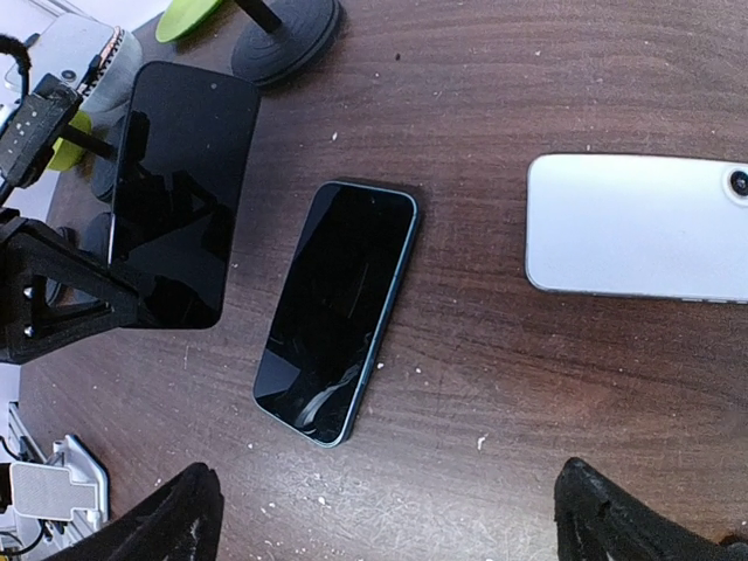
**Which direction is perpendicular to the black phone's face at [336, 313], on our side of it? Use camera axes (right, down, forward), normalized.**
(-0.43, -0.18, -0.88)

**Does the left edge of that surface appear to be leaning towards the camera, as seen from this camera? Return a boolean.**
false

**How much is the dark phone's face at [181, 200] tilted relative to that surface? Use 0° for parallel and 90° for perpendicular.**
67°

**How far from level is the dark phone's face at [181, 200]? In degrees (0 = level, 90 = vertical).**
67°

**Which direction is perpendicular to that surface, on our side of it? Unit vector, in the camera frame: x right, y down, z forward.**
(0.55, 0.32, -0.77)

